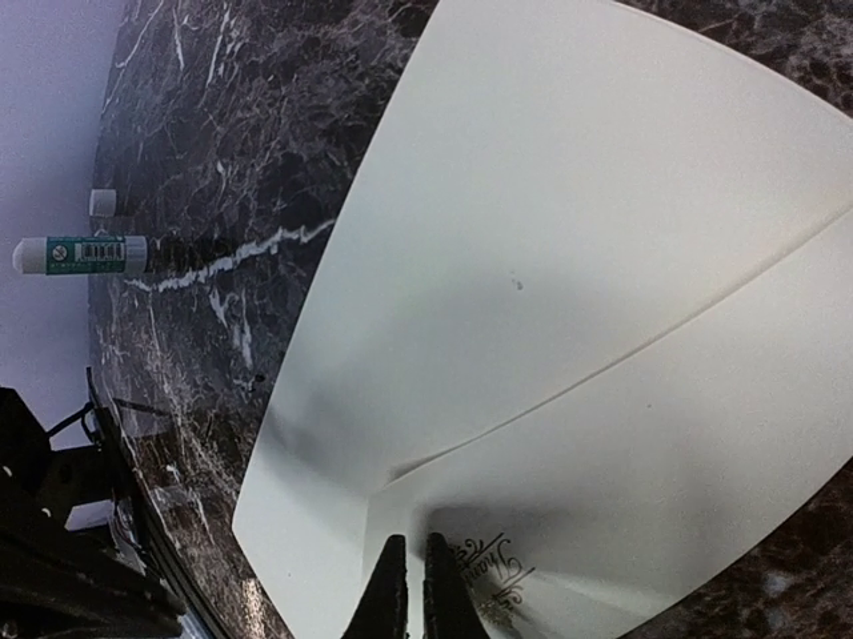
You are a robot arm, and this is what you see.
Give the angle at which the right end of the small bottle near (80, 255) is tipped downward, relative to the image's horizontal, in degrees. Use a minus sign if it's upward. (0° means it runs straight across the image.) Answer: -1
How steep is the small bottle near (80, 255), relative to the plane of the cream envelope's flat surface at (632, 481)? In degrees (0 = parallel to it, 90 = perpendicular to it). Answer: 88°
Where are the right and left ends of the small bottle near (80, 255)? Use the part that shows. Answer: (147, 255) and (13, 257)
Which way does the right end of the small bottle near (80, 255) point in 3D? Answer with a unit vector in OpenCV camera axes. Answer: x=0.67, y=-0.06, z=0.74
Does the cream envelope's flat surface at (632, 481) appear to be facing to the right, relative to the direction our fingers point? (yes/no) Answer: no
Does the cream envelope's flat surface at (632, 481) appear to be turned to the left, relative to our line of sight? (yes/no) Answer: yes
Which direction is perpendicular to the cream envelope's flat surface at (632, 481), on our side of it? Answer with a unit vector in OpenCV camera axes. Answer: x=-0.64, y=0.06, z=-0.76
